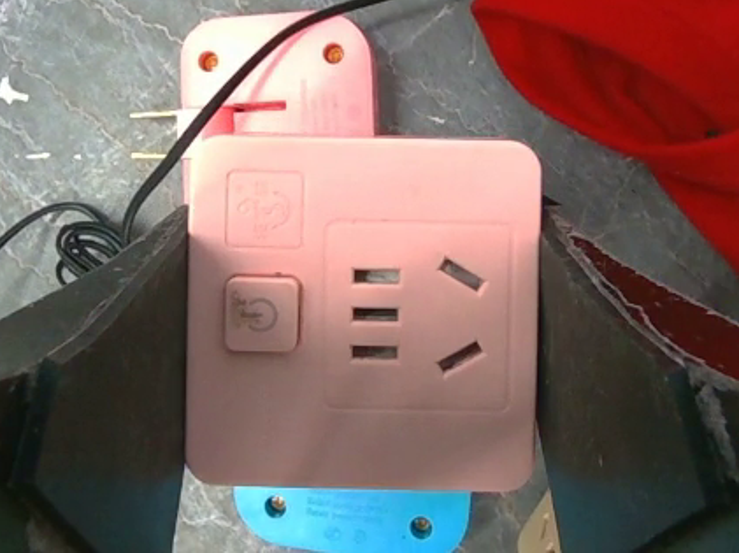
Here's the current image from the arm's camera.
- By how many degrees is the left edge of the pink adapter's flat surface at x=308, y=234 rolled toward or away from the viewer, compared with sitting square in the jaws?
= 1 deg away from the viewer
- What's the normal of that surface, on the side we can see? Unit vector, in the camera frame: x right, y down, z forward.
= (-0.02, 0.19, -0.98)
